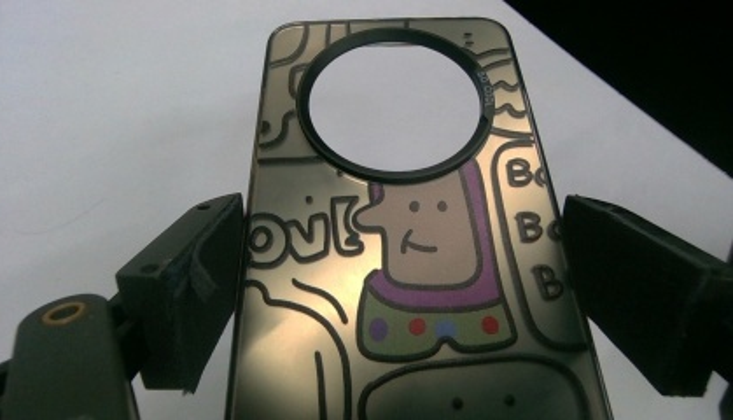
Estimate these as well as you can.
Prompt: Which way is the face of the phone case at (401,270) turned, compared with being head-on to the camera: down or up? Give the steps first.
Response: Normal (right, down, forward): (-0.02, -0.41, -0.91)
Result: up

